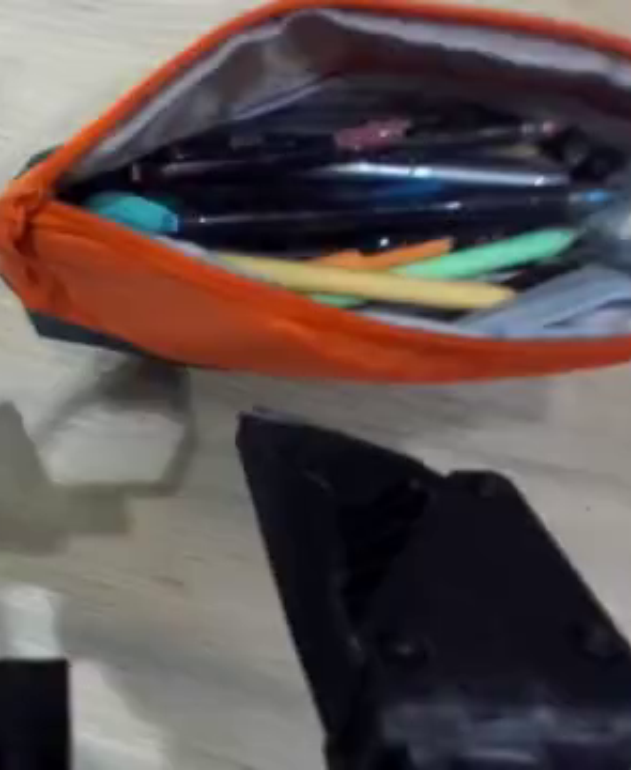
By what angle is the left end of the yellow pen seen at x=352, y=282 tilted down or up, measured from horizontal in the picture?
Up by 8 degrees
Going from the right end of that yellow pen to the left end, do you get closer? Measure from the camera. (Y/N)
Y
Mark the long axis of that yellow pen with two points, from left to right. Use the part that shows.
x=211, y=263 and x=512, y=304
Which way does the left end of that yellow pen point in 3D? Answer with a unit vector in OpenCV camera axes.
(-0.95, -0.14, -0.28)
